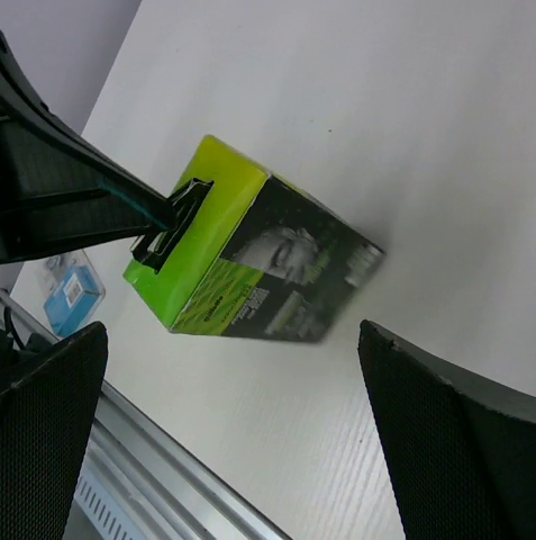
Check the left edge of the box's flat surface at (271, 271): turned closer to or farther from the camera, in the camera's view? closer
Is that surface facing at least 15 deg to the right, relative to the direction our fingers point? yes
